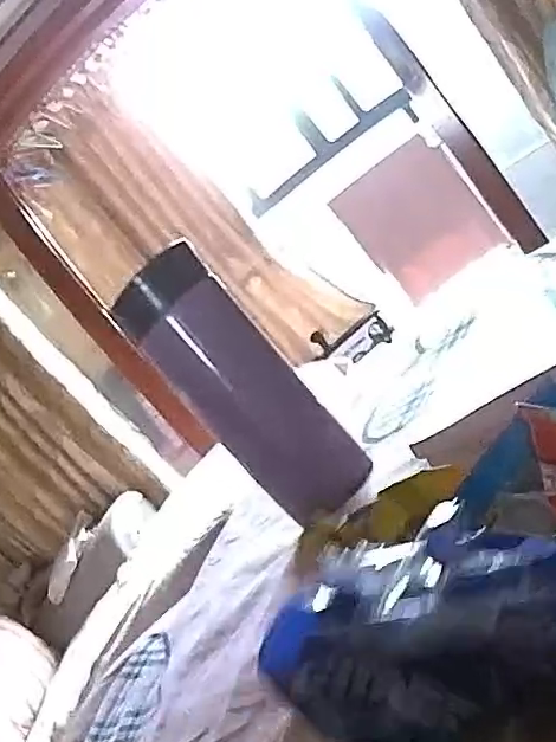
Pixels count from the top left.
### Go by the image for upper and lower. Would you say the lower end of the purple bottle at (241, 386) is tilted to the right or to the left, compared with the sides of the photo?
Right.

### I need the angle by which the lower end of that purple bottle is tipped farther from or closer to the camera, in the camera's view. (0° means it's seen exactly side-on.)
0°.

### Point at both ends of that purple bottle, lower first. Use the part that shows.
(345, 506) and (144, 264)

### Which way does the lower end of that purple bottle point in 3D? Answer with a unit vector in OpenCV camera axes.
[0.66, 0.75, 0.01]

